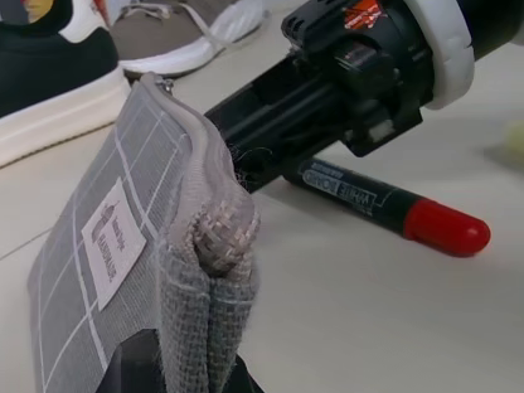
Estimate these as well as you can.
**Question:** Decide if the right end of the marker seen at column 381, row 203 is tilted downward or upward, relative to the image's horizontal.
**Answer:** downward

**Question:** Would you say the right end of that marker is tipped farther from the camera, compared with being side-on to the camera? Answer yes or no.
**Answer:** no

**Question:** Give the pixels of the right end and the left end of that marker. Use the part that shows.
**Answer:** column 484, row 248 and column 290, row 164

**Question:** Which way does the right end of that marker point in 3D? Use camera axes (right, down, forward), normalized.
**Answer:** [0.62, 0.35, -0.70]

